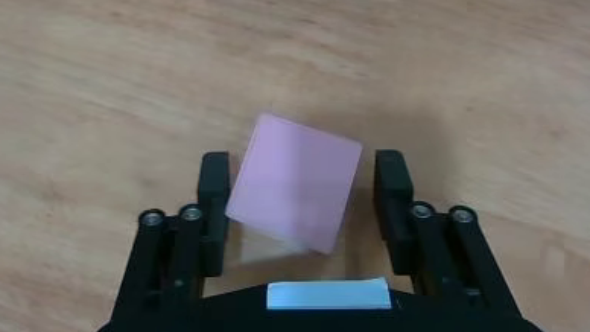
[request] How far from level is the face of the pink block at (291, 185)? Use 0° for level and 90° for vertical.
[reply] 4 degrees
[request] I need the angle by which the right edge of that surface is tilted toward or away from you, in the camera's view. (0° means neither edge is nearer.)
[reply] 1 degree toward
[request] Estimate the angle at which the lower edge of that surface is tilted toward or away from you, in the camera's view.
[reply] 5 degrees toward
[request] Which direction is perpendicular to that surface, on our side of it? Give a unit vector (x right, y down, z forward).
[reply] x=-0.01, y=-0.11, z=-0.99
